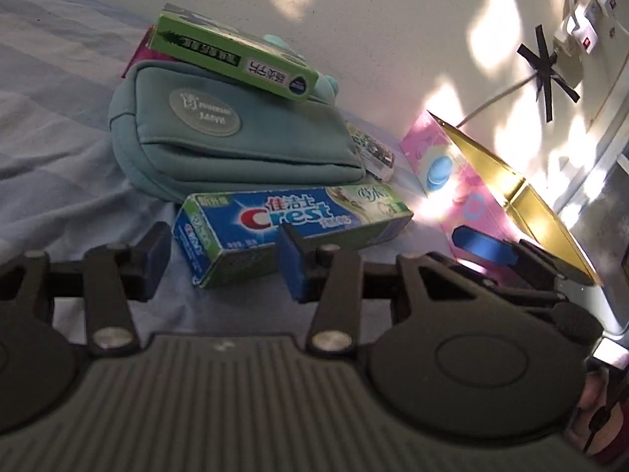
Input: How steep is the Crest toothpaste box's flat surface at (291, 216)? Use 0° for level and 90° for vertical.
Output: 1 deg
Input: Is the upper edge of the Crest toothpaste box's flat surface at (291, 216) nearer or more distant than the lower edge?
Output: more distant
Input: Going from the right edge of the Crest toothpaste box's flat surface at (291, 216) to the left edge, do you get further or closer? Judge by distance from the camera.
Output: closer
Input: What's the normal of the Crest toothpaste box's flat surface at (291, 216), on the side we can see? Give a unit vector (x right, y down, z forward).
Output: x=0.52, y=-0.65, z=-0.55
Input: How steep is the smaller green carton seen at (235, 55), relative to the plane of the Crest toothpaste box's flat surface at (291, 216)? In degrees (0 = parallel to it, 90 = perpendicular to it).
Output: 0 deg
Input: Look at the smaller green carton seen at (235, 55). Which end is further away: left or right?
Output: right
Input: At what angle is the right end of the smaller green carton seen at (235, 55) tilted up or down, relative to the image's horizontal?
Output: down by 21 deg
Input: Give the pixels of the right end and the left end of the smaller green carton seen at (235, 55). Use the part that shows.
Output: (313, 87) and (155, 26)
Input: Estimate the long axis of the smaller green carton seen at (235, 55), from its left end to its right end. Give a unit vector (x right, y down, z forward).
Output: x=0.83, y=0.21, z=0.52
